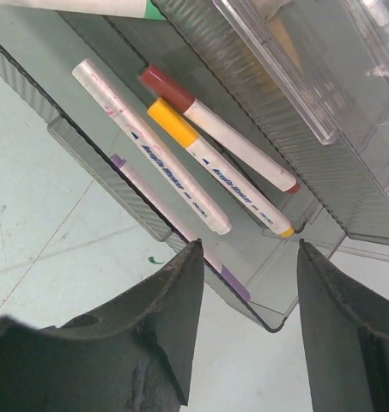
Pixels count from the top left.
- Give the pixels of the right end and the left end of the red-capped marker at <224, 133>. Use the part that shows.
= <297, 191> and <145, 70>
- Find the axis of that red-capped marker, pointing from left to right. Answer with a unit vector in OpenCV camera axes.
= x=0.79, y=0.52, z=0.34
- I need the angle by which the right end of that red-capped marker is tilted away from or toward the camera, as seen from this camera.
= 18 deg away from the camera
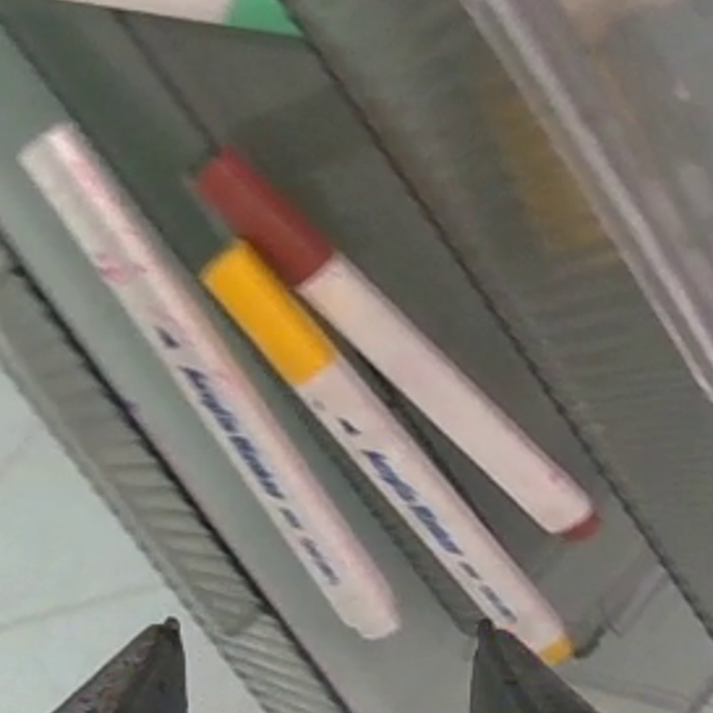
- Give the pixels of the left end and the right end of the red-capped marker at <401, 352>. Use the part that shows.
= <206, 165> and <590, 535>
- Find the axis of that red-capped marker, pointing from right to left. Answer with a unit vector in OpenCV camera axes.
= x=-0.70, y=-0.65, z=-0.31
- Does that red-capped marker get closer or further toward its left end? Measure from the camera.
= closer
